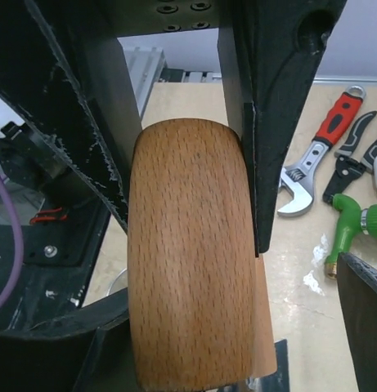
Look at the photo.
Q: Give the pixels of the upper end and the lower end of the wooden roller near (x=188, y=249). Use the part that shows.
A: (x=189, y=119) and (x=187, y=391)
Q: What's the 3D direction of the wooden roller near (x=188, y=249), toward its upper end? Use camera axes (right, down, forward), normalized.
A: (0.01, -0.97, 0.24)
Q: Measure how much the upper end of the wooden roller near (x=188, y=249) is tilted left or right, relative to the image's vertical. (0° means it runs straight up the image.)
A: 0°
